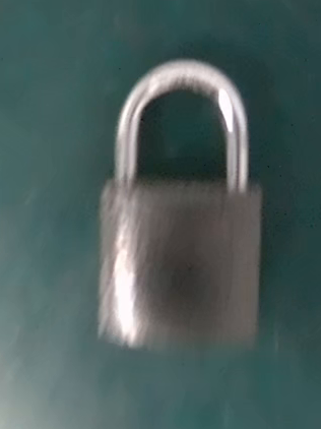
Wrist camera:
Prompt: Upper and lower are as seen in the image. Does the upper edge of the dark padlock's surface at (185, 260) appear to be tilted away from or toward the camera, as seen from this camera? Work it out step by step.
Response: Normal (right, down, forward): x=0.04, y=0.17, z=-0.98
Result: Toward the camera.

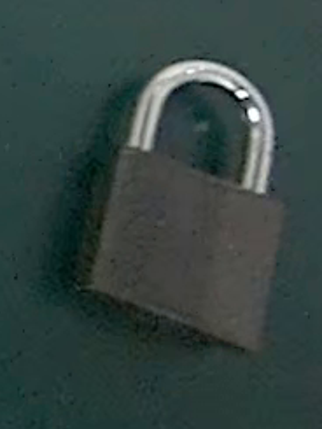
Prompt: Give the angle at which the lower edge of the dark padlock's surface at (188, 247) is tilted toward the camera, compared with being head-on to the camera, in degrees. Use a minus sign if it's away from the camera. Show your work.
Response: Normal (right, down, forward): x=0.49, y=-0.10, z=-0.87
Result: 5

